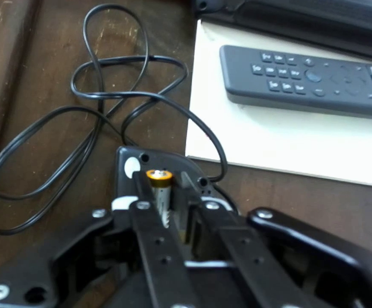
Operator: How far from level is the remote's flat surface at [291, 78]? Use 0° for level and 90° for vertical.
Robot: 14 deg
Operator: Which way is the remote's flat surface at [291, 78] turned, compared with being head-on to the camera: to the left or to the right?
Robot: to the right
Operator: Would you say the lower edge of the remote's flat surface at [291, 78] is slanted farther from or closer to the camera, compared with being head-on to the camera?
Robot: closer to the camera
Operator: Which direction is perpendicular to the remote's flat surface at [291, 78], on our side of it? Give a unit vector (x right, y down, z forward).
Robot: [0.33, -0.43, -0.84]
